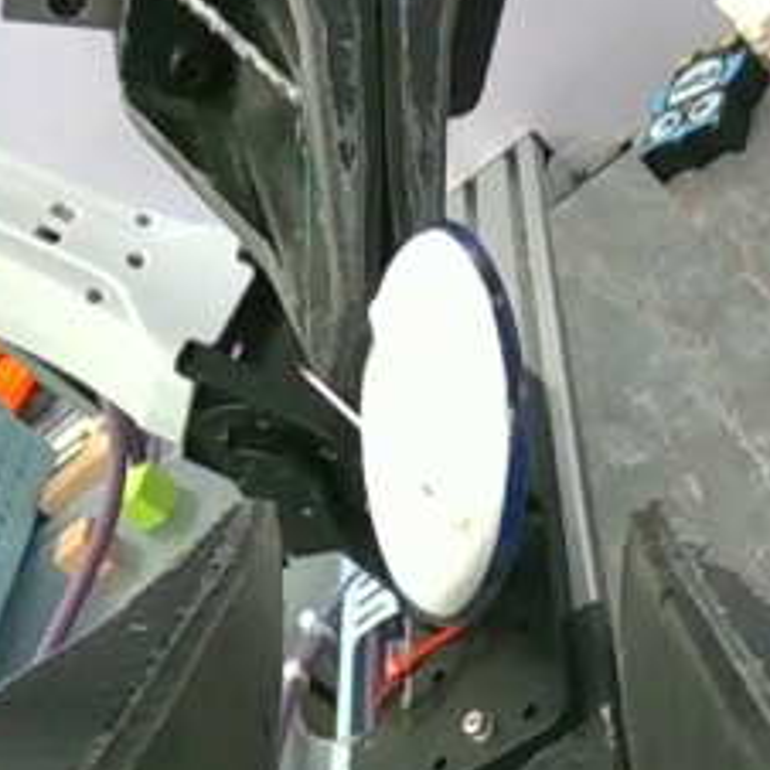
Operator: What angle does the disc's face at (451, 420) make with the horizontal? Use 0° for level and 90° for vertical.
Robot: 34°.
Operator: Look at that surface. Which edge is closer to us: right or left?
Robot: Right.
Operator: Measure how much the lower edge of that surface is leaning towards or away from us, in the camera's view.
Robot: 7° towards.
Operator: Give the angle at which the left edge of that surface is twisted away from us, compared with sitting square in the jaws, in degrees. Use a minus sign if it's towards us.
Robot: 61
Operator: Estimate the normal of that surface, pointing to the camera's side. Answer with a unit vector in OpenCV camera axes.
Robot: [-0.90, -0.07, -0.43]
